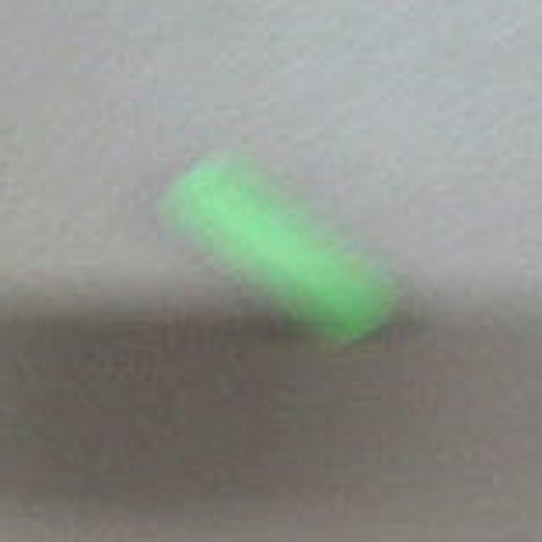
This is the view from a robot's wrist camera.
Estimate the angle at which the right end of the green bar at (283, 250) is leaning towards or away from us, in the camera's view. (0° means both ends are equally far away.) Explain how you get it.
Ends: right (381, 328); left (183, 171)
Axis, left to right (right, down, forward): (0.79, 0.61, -0.03)
Result: Towards by 2 degrees
